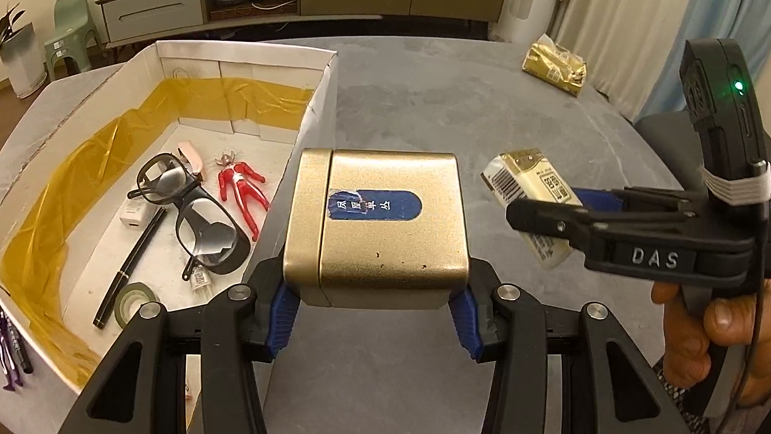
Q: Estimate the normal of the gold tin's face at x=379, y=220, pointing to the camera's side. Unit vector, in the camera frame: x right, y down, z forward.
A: [0.09, -0.39, -0.92]
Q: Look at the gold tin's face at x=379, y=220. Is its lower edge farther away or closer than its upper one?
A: Closer.
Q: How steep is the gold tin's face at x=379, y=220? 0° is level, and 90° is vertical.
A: 12°.
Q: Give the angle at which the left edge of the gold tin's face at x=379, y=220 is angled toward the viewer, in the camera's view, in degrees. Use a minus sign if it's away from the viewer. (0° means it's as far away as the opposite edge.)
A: 4
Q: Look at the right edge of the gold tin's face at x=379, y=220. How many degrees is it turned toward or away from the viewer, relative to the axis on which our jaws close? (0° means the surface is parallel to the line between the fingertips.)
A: Away from the viewer by 2°.
